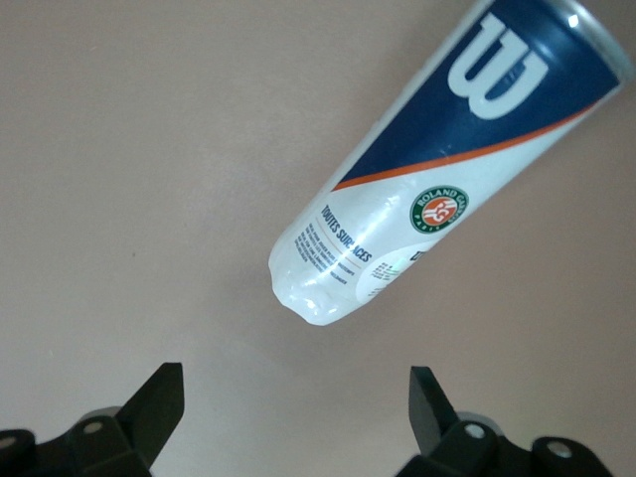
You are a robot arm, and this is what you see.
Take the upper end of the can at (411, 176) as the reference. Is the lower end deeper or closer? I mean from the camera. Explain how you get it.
Ends: lower (284, 305); upper (579, 4)
Axis, upper to lower (right, down, forward): (-0.57, 0.63, 0.52)
Result: Deeper
